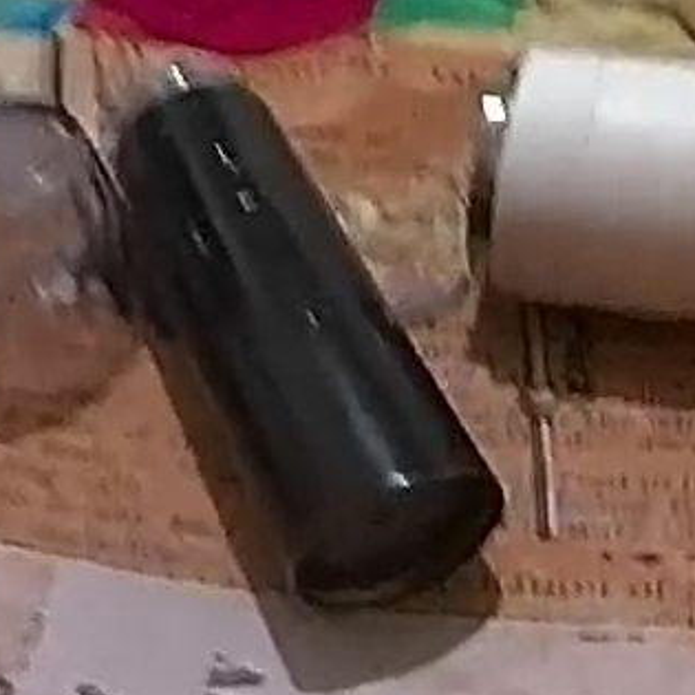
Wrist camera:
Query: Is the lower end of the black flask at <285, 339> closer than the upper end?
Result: Yes
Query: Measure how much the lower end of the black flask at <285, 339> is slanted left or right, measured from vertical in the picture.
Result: Right by 28°
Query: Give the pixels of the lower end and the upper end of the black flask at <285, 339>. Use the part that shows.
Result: <423, 588> and <152, 83>
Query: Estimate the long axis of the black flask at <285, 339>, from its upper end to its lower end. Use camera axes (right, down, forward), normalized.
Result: (0.40, 0.70, -0.60)
